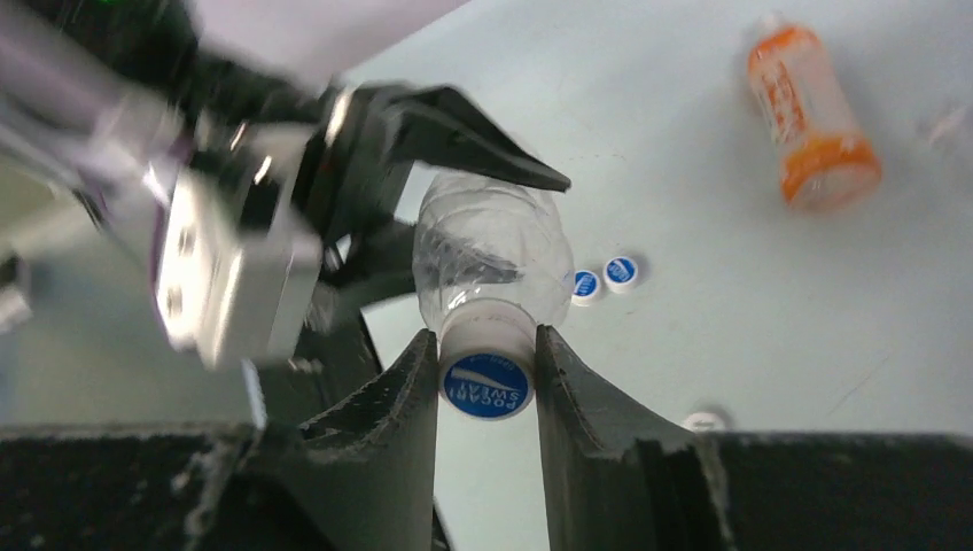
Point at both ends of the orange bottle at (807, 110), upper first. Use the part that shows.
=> (769, 15) and (844, 204)
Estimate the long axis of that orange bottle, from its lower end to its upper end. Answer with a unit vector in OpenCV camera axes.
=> x=0.02, y=-0.88, z=0.47
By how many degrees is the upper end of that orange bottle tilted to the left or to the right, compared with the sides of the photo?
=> 22° left
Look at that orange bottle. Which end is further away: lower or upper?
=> Upper
